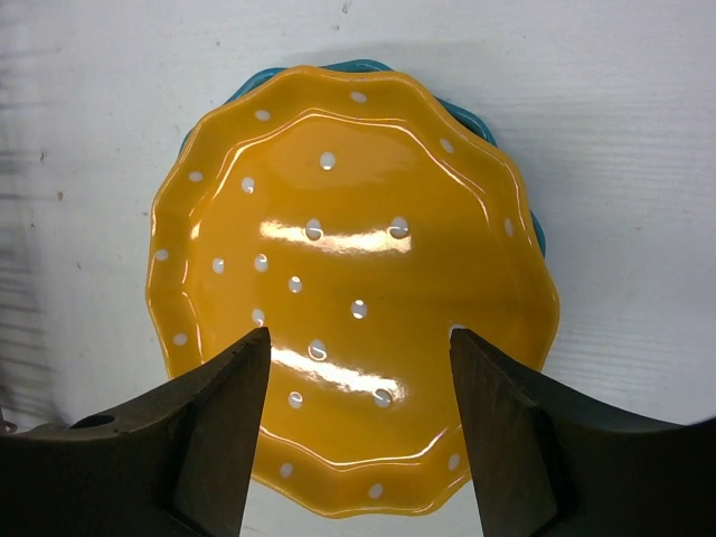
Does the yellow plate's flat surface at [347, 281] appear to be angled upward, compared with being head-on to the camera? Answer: No
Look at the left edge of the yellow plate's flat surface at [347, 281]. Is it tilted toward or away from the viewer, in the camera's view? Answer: Away from the viewer
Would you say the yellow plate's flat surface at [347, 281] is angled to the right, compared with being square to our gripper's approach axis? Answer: No
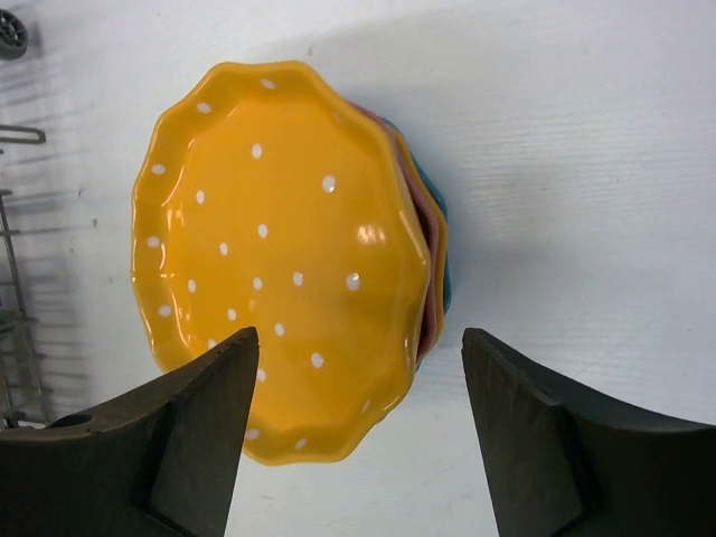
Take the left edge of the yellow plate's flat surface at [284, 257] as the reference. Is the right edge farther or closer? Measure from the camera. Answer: Closer
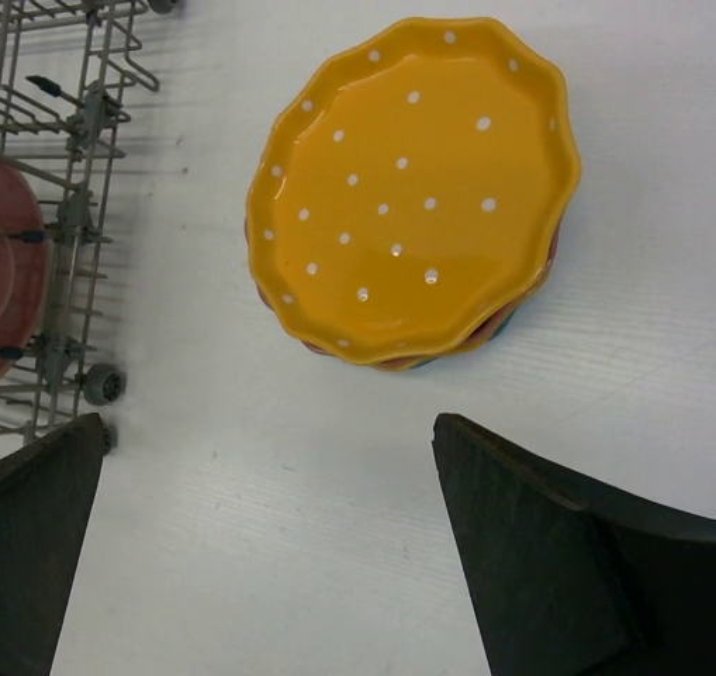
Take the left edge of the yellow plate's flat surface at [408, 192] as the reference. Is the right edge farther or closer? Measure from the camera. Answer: Closer
